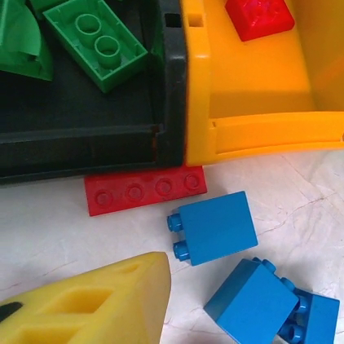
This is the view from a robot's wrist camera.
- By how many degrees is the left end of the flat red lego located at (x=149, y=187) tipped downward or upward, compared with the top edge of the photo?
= 8 deg down.
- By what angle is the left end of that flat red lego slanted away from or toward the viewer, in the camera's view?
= 2 deg toward.
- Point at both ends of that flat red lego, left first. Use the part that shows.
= (x=86, y=196) and (x=206, y=179)
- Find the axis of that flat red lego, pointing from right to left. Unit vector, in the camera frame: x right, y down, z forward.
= [-0.99, 0.12, -0.11]
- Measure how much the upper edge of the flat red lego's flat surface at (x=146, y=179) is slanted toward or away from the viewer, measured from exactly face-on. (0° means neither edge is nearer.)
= 2 deg away.
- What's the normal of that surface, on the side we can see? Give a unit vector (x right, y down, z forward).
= [0.11, -0.05, -0.99]
